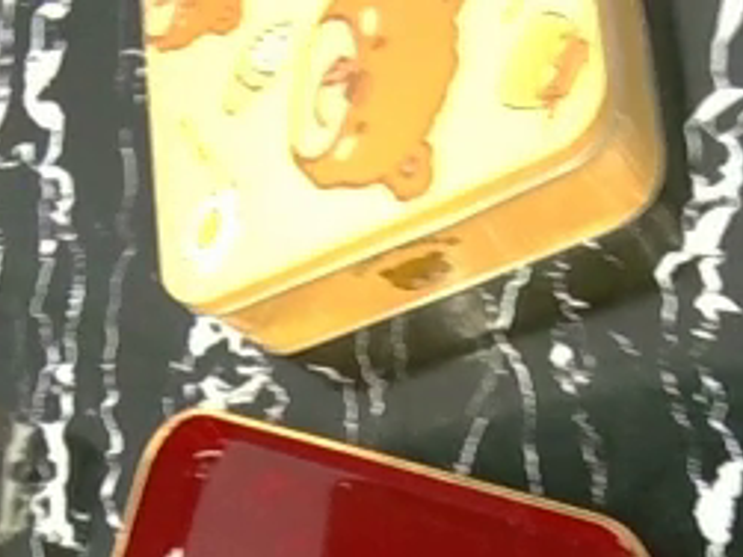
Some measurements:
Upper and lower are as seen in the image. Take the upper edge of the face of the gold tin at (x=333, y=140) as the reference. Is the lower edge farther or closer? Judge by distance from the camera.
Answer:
Closer.
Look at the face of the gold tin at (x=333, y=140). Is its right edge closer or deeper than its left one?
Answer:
Closer.
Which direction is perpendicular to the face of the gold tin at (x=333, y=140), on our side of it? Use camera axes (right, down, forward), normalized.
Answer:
[-0.53, -0.36, -0.77]
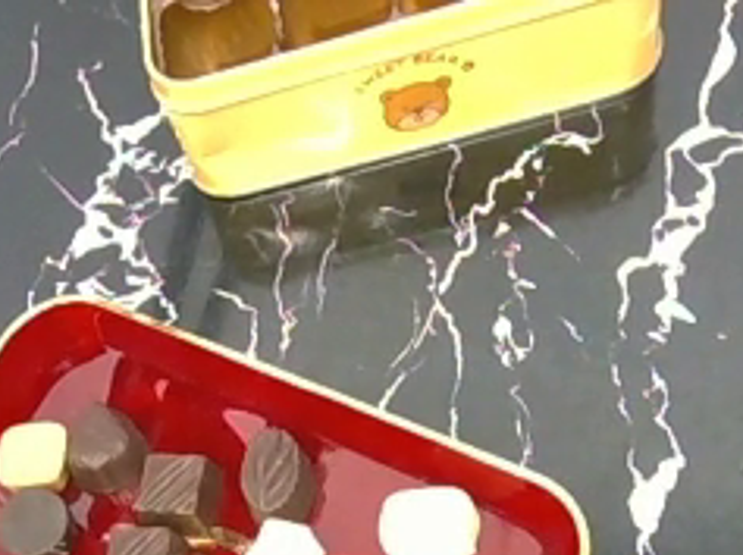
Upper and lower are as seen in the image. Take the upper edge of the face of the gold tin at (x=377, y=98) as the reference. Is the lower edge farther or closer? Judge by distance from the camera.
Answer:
Farther.
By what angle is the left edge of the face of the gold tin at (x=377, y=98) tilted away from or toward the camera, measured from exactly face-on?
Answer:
11° toward.
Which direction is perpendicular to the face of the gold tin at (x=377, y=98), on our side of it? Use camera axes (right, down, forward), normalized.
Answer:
[0.13, 0.79, -0.59]
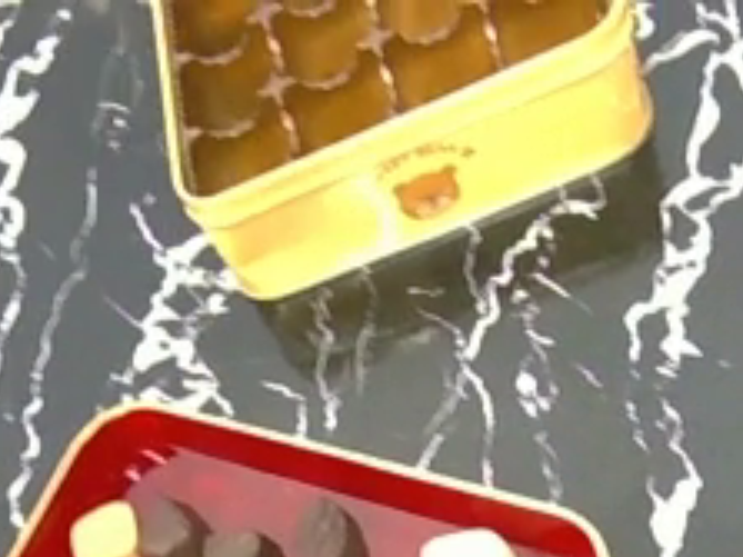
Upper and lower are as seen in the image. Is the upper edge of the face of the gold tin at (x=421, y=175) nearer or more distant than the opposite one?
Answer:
Nearer.
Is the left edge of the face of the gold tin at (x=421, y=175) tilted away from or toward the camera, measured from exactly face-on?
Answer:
Toward.
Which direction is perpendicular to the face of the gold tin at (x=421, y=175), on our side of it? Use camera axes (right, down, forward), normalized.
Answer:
[0.15, 0.72, -0.68]
